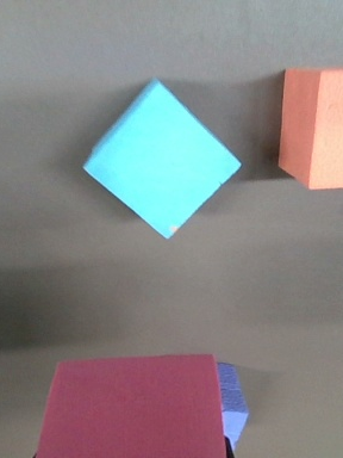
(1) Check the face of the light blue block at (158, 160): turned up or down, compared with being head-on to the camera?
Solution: down
